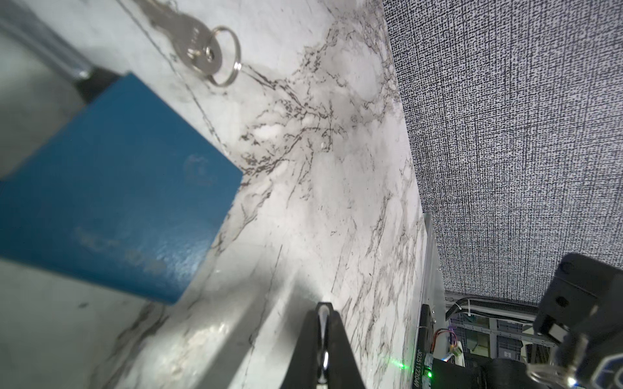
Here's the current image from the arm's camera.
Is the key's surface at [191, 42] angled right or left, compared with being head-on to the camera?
Right
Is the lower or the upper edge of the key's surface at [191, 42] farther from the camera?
Upper
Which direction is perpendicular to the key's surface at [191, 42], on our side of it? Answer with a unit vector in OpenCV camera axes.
x=0.80, y=-0.08, z=-0.59
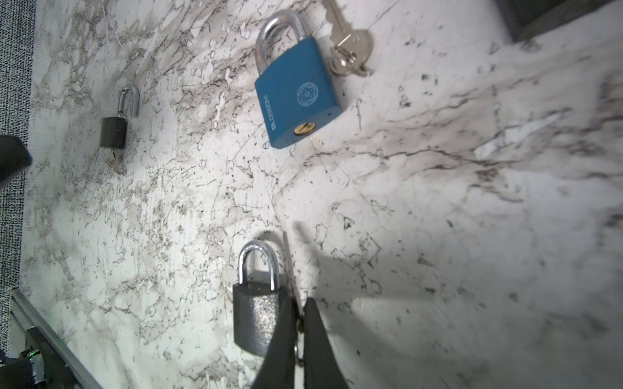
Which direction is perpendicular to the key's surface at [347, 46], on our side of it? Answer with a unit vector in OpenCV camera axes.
x=-0.50, y=-0.01, z=-0.86
